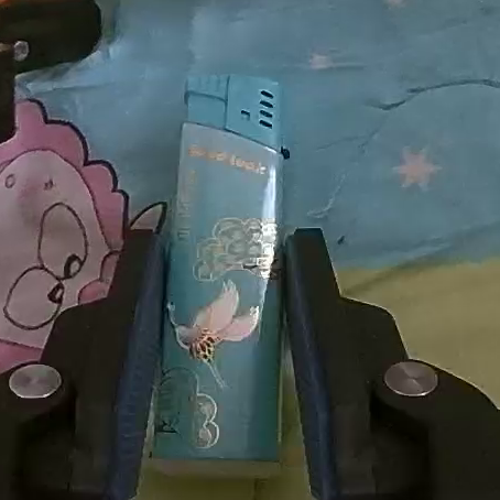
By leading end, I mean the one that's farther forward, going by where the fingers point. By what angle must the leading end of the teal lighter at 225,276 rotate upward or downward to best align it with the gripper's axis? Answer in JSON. {"turn": "down", "degrees": 39}
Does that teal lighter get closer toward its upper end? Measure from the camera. no
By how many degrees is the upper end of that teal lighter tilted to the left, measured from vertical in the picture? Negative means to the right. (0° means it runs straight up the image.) -2
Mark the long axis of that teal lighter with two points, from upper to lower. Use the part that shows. 232,76 and 217,475
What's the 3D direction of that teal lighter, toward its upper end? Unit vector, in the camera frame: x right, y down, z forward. (0.02, -0.93, 0.36)
